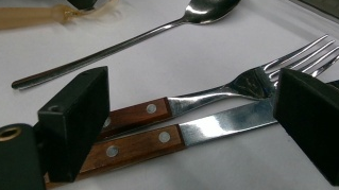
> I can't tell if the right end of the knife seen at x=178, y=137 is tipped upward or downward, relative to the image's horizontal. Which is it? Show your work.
Ends: right x=277, y=108; left x=75, y=165
Result: Upward.
